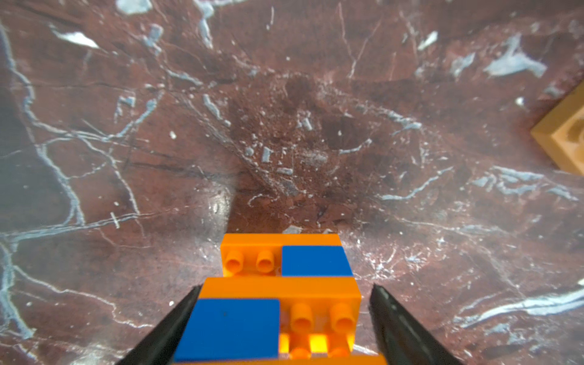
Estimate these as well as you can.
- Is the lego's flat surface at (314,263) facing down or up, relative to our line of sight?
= up
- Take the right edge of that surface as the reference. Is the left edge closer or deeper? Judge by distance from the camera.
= closer
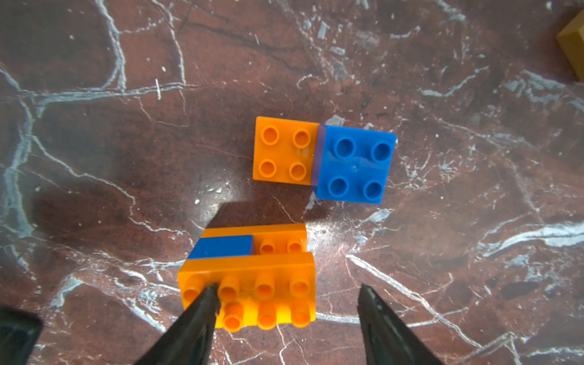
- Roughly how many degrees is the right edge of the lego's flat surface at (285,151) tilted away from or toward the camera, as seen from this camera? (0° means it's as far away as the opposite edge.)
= 0°
